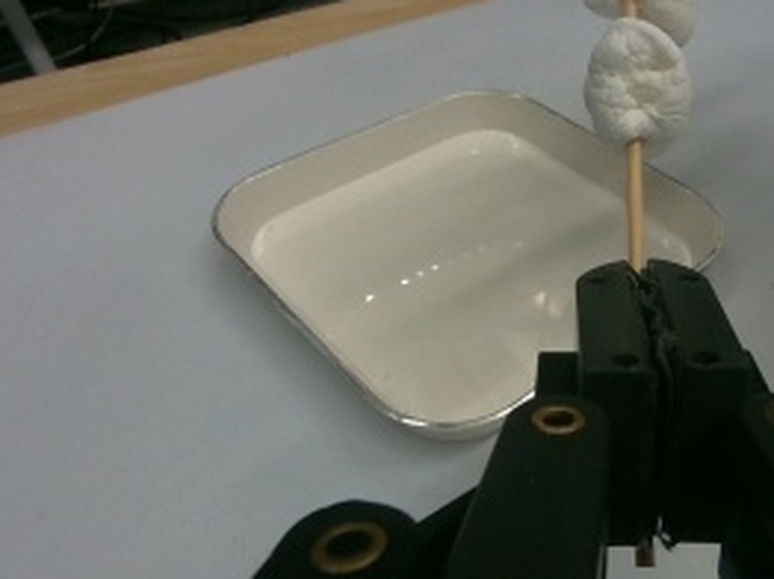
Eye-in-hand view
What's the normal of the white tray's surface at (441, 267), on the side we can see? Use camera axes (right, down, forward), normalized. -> x=-0.14, y=-0.70, z=-0.70
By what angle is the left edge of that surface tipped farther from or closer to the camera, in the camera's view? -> Farther by 7°.
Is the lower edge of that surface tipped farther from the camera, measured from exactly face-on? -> No.
